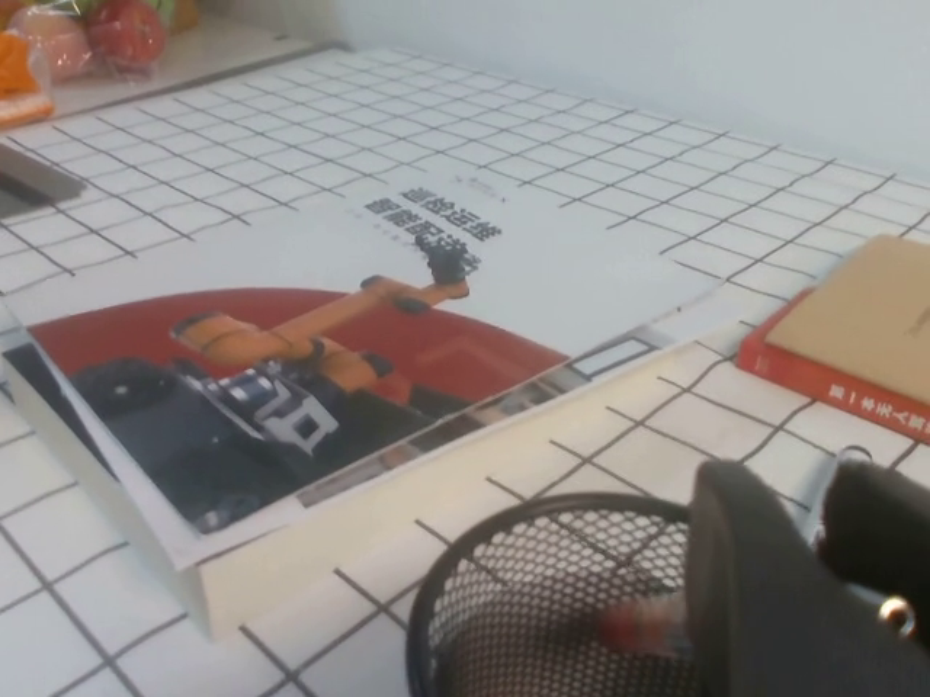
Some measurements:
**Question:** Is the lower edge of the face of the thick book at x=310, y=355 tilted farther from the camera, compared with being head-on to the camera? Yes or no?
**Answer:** No

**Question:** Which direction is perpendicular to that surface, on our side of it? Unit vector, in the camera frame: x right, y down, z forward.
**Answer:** (0.01, -0.84, -0.54)

